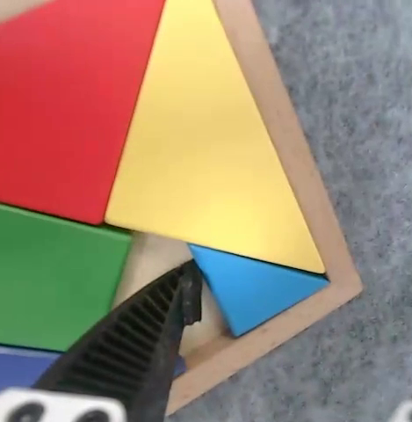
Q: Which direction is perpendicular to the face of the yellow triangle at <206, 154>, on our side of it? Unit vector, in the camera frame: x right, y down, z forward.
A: x=0.18, y=0.22, z=-0.96
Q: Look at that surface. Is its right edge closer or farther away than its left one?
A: farther away
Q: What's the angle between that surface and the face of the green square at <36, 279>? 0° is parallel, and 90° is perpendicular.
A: 1°
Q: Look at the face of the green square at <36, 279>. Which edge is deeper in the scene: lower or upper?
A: lower
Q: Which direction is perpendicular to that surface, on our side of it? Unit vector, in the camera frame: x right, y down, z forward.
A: x=0.19, y=0.20, z=-0.96
